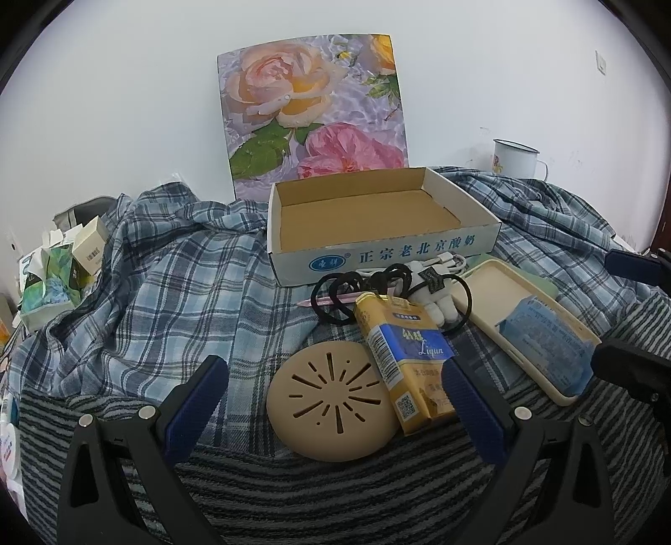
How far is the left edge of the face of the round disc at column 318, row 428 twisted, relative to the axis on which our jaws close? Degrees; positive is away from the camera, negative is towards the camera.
7
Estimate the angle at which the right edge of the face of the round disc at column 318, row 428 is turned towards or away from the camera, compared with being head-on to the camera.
towards by 10°
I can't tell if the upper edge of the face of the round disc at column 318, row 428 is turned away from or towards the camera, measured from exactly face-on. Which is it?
away
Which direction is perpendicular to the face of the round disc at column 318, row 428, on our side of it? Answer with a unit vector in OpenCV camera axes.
(-0.11, -0.81, -0.58)
